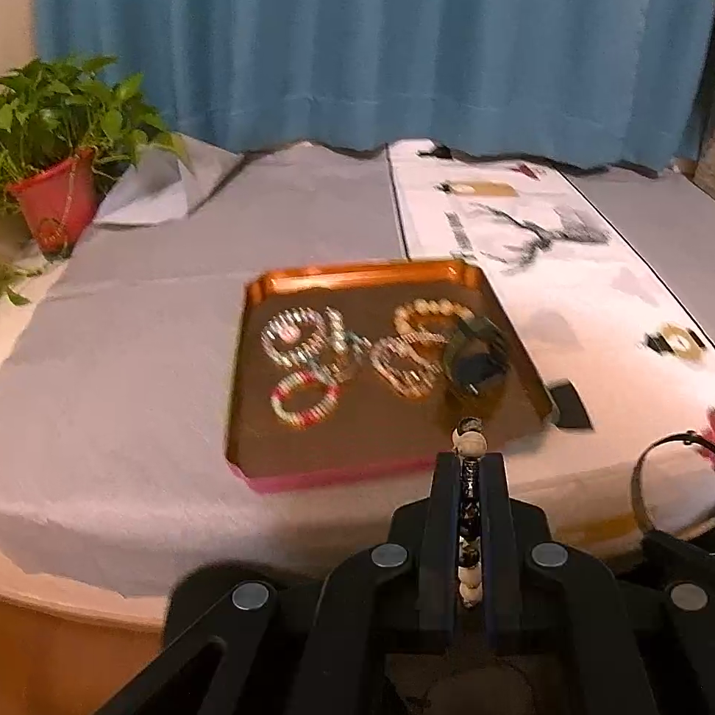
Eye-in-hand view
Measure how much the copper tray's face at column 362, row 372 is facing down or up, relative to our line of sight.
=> 44 degrees up.
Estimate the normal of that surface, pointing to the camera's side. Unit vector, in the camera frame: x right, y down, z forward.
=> x=-0.06, y=-0.72, z=-0.70
